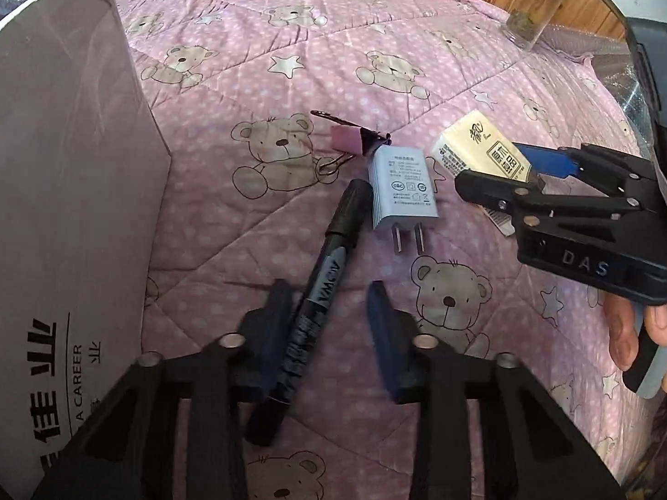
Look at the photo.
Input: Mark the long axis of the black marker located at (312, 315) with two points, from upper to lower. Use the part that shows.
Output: (362, 180) and (258, 446)
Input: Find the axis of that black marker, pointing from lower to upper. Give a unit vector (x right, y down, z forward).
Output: (0.33, -0.88, 0.34)
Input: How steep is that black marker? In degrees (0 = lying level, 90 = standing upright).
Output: 0 deg
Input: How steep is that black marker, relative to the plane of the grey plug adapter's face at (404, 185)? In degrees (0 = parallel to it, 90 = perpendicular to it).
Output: 1 deg
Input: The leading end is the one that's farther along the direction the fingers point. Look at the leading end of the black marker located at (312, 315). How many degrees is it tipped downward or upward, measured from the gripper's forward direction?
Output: up by 47 deg
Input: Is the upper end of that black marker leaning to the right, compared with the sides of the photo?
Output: yes
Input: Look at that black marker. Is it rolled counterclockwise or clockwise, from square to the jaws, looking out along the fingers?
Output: CW
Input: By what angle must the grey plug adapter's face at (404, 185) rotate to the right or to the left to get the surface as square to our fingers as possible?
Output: turn it left by 6 deg
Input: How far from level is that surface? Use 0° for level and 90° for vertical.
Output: 3 deg
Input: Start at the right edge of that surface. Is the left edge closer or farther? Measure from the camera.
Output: closer
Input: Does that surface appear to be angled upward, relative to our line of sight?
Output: yes
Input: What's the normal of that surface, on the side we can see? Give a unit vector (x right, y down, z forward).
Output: (0.11, -0.30, -0.95)
